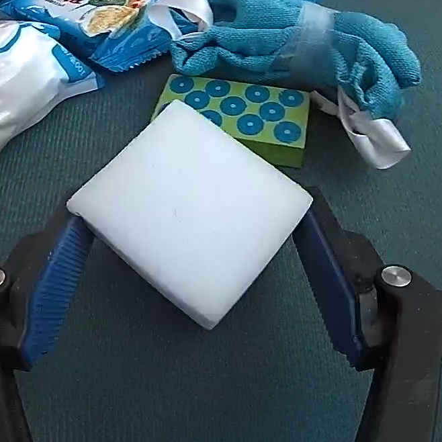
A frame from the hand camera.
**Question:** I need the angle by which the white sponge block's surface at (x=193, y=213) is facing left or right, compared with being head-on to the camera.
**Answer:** 1 degree right.

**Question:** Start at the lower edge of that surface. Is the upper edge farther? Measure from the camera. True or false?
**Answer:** True.

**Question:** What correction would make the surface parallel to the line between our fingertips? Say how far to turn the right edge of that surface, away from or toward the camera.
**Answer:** Turn it 1 degree toward the camera.

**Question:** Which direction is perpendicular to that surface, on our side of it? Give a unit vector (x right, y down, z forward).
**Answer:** [0.08, -0.32, -0.94]

